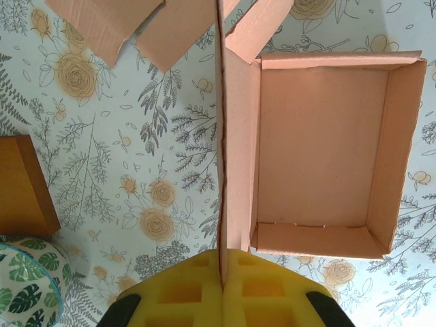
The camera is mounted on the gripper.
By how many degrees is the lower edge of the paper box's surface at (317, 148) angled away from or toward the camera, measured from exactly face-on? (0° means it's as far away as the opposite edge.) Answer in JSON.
{"direction": "away", "degrees": 12}
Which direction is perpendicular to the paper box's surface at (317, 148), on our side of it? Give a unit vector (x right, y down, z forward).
x=-0.21, y=0.26, z=-0.94
